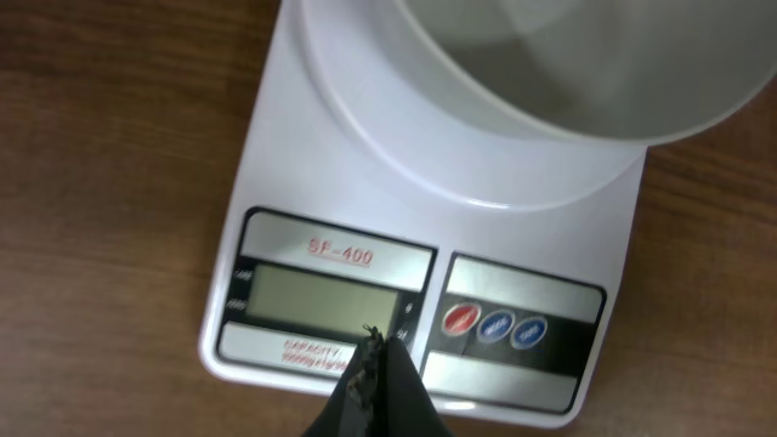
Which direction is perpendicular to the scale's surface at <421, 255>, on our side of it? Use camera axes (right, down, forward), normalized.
x=0.17, y=0.08, z=-0.98
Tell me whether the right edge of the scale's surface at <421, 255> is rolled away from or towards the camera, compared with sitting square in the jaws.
Away from the camera.
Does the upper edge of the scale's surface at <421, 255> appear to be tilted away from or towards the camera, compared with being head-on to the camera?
Towards the camera.
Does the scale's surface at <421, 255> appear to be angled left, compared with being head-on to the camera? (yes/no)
No.
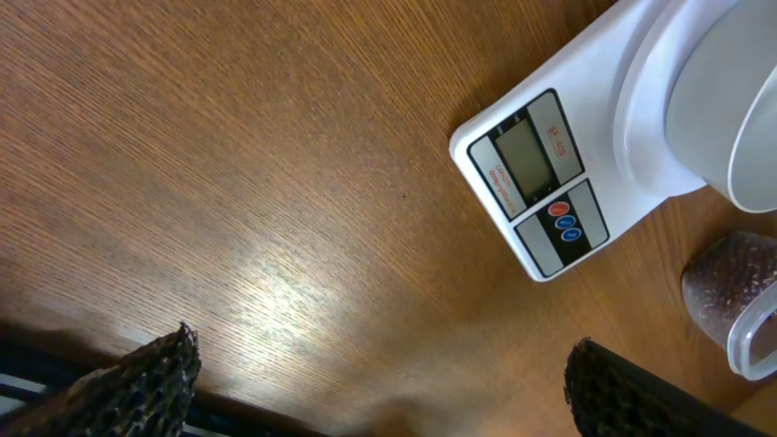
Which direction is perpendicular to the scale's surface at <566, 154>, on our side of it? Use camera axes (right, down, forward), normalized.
x=0.26, y=0.55, z=-0.80
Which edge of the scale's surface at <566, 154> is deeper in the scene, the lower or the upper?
The lower edge.
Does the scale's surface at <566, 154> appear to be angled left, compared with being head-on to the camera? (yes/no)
No.
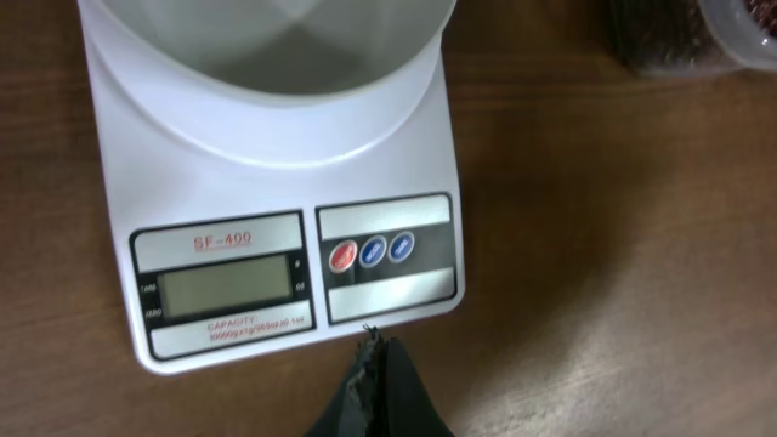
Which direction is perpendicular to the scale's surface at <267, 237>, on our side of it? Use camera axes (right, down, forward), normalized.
x=0.33, y=0.07, z=-0.94
